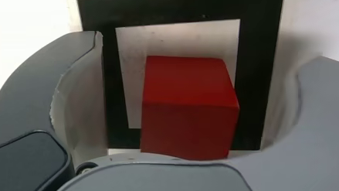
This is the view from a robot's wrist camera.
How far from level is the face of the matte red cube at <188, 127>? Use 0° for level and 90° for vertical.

6 degrees

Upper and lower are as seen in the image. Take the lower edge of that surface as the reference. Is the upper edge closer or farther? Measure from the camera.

Closer

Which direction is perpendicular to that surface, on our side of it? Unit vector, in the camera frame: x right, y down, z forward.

x=0.04, y=0.51, z=-0.86

